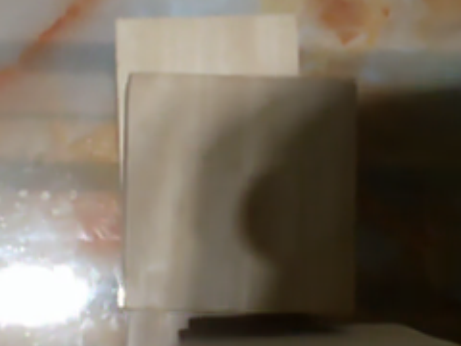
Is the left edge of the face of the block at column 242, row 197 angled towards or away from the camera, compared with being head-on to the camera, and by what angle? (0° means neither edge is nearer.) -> Towards by 8 degrees.
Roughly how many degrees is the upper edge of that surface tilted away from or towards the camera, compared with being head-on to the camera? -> Away by 5 degrees.
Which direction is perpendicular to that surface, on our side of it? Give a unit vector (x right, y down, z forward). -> (0.13, -0.11, -0.99)
